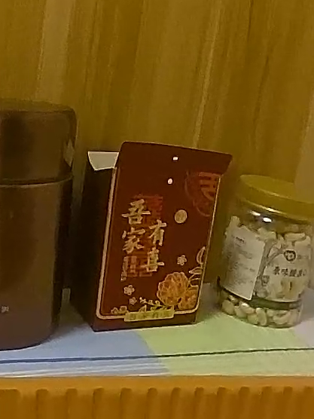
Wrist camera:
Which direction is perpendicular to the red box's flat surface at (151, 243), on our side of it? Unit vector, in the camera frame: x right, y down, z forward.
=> [0.46, 0.28, -0.84]
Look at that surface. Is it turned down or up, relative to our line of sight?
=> Down.
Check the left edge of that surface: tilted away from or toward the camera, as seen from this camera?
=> Toward the camera.
